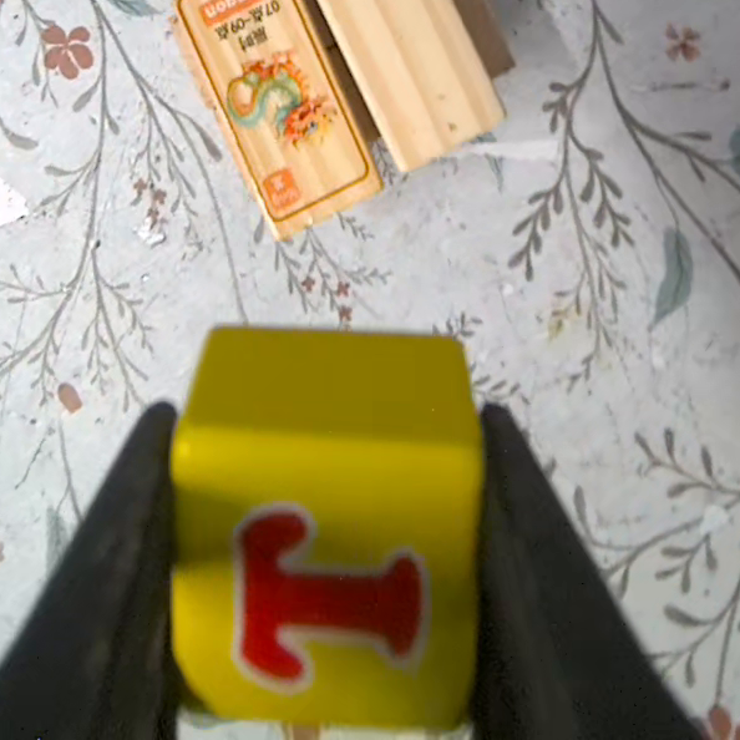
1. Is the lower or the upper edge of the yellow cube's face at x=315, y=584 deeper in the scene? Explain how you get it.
Normal (right, down, forward): (0.00, 0.47, -0.88)
Result: lower
